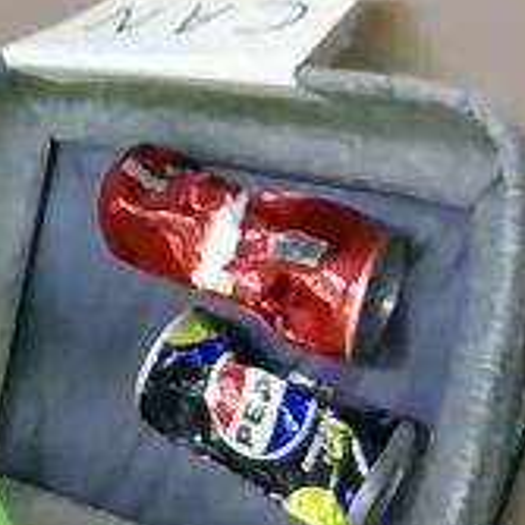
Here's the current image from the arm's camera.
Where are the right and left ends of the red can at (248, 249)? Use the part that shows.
(393, 310) and (100, 190)
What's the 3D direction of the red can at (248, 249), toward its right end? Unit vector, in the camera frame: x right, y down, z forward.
[0.85, 0.33, -0.41]
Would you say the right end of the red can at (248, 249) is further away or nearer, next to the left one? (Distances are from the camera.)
Nearer
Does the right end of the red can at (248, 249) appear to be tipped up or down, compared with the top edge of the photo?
Down
